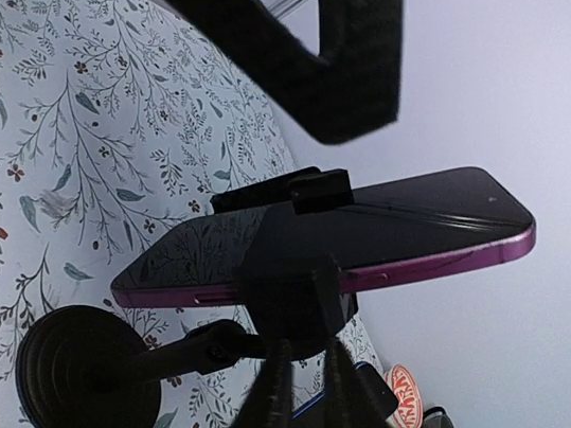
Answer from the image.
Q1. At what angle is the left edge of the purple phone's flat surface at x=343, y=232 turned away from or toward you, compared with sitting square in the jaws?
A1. away by 14°

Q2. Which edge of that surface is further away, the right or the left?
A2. left

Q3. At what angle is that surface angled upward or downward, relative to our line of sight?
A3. up by 63°

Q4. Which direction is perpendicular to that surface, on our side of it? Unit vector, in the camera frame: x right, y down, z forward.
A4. [-0.29, -0.89, -0.35]

